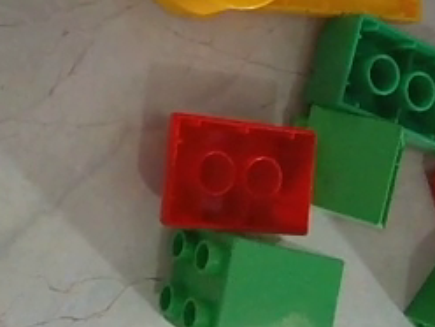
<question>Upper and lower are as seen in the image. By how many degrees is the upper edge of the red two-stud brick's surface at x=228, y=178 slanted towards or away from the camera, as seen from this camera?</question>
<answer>4 degrees towards</answer>
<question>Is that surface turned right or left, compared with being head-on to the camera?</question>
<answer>right</answer>
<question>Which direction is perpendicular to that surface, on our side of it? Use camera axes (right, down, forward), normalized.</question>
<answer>x=0.45, y=0.04, z=-0.89</answer>
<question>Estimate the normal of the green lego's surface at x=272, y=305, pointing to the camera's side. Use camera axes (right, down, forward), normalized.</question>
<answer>x=0.47, y=0.08, z=-0.88</answer>
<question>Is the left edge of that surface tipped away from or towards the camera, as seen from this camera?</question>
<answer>towards</answer>
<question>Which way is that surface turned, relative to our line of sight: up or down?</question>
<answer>down</answer>
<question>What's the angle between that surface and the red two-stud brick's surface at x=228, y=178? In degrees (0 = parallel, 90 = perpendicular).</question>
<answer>3 degrees</answer>
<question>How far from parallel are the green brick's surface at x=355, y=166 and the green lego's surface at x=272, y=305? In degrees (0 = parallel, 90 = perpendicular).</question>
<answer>45 degrees</answer>
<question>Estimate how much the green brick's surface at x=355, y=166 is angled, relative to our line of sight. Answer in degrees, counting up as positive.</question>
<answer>6</answer>
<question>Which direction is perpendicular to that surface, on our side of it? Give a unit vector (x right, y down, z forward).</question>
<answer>x=-0.27, y=-0.11, z=-0.96</answer>
